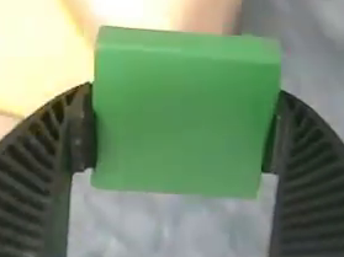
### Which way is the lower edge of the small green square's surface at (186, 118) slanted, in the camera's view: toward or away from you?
Away.

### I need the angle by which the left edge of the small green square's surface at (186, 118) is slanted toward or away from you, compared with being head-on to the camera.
1 degree toward.

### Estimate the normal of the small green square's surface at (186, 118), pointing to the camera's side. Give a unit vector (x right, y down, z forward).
x=-0.01, y=0.53, z=-0.85

